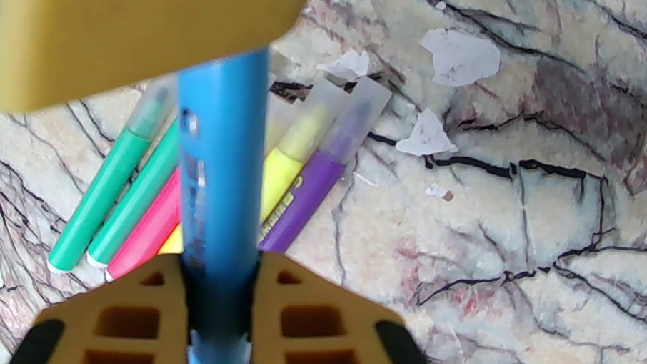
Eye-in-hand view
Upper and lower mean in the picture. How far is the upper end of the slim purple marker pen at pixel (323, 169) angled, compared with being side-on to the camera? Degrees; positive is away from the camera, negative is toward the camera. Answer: -8
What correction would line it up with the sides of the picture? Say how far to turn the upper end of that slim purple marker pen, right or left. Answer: Turn it 34 degrees left.
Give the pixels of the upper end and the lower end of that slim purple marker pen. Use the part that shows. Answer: (377, 83) and (264, 251)
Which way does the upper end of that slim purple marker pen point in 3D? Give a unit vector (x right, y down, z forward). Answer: x=0.54, y=-0.82, z=-0.16
